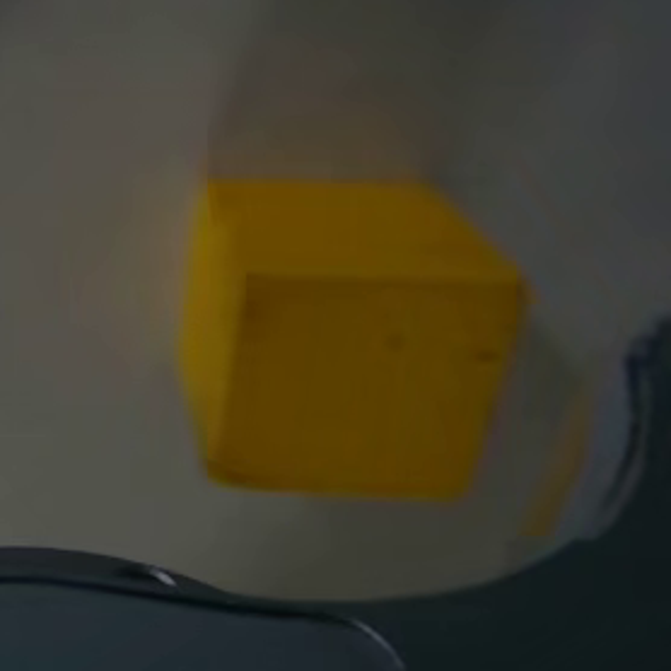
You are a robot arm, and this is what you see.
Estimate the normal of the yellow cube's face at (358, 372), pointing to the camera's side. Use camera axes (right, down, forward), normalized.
(0.26, 0.47, -0.85)
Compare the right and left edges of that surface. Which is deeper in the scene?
right
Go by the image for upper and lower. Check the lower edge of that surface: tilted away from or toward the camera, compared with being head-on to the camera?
away
